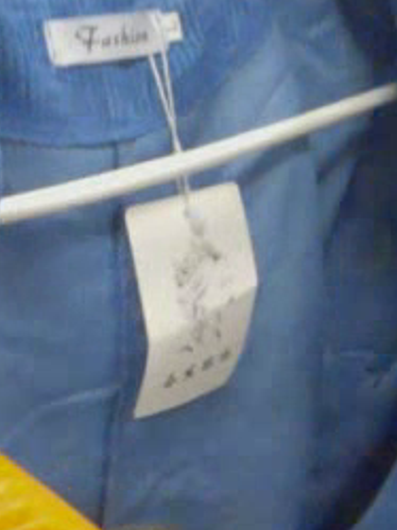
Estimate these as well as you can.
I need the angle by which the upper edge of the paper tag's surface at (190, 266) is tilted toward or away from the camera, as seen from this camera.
4° away.

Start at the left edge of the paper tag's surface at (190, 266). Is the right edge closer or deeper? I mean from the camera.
Deeper.

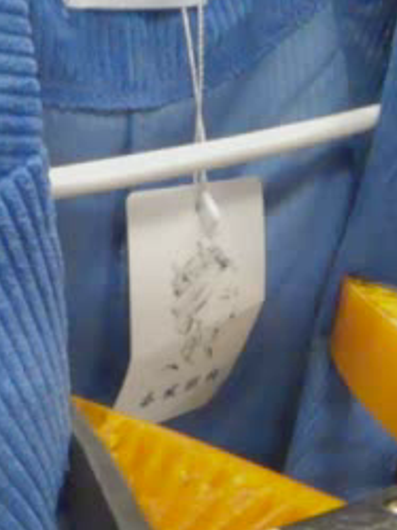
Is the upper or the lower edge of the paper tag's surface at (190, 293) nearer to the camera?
Upper.

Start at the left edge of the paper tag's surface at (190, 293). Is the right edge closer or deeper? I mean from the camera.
Deeper.

